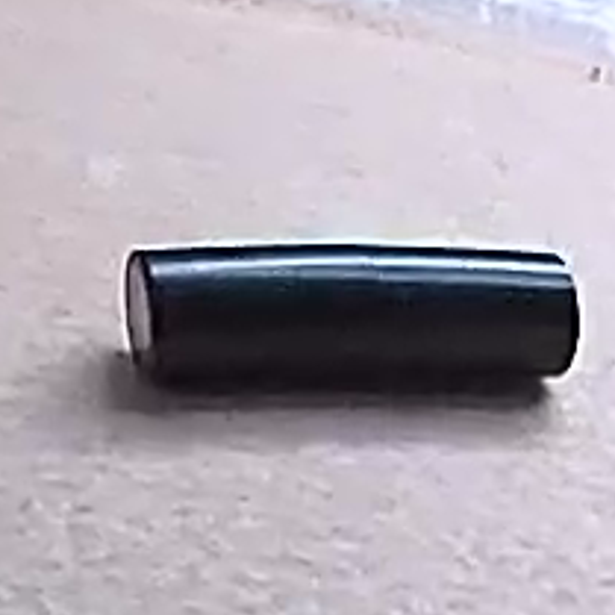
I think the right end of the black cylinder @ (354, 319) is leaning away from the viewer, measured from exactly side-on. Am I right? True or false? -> true
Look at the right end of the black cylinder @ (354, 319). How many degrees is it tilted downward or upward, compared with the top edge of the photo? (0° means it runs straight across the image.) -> 0 deg
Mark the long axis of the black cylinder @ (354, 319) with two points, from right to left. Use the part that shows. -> (582, 324) and (125, 326)
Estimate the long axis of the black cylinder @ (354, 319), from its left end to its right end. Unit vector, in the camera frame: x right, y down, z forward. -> (0.96, -0.04, 0.27)
